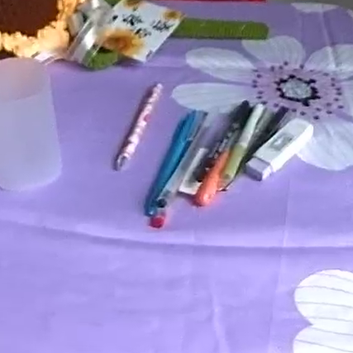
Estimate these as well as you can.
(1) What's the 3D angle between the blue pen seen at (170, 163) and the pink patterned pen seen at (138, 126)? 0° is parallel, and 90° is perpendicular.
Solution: 5 degrees
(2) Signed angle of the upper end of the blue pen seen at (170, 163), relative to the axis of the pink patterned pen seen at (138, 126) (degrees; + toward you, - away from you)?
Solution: 1
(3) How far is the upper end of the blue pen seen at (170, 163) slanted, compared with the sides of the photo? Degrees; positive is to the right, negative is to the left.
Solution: 26
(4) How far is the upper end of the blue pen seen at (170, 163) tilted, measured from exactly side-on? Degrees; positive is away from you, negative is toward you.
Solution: 43
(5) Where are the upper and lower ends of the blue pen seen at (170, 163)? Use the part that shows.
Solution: (195, 110) and (144, 215)
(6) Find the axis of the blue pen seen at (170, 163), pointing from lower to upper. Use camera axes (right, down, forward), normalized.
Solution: (0.31, -0.68, 0.66)
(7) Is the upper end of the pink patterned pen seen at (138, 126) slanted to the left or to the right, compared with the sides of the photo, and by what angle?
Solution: to the right by 25 degrees
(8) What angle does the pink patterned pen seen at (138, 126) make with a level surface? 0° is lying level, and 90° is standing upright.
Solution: 1 degree
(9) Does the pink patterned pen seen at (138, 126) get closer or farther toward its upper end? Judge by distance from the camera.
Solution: farther
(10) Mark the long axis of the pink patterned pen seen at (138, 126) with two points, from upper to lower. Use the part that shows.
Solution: (158, 82) and (118, 170)
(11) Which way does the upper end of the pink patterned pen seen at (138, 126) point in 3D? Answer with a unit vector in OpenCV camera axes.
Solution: (0.23, -0.71, 0.67)
